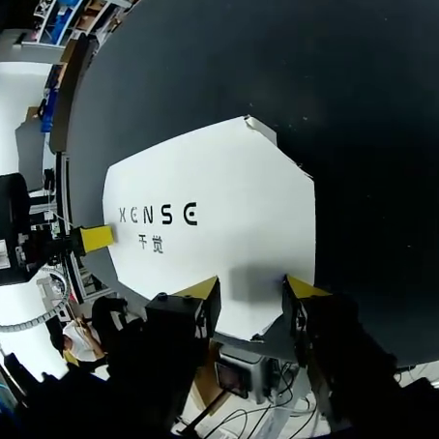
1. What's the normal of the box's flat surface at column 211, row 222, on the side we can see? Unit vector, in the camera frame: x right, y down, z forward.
[-0.59, 0.12, -0.80]
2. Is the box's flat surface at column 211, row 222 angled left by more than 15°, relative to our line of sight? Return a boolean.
true
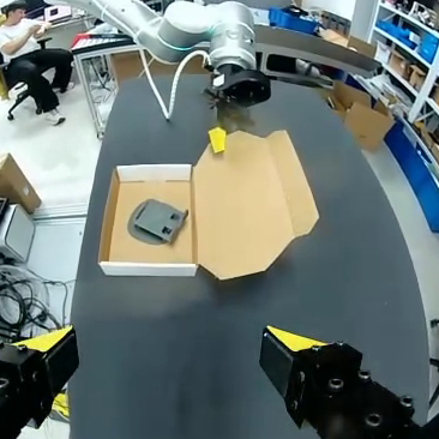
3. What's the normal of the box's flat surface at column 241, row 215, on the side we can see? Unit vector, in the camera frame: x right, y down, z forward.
[-0.32, -0.47, -0.82]
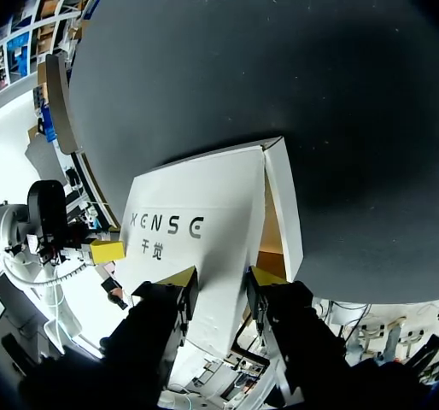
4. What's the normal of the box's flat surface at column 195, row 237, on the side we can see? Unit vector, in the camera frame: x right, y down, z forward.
[-0.64, -0.21, -0.74]
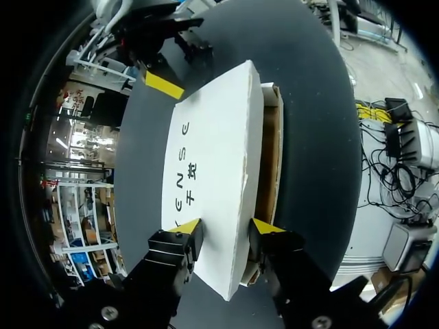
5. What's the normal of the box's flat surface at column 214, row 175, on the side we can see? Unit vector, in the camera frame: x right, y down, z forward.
[-0.72, -0.09, -0.69]
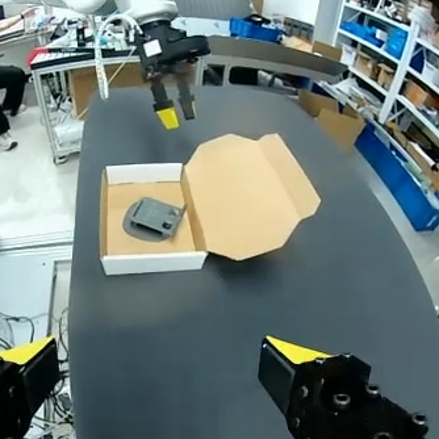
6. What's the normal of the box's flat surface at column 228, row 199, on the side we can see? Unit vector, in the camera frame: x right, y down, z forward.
[-0.18, -0.57, -0.80]
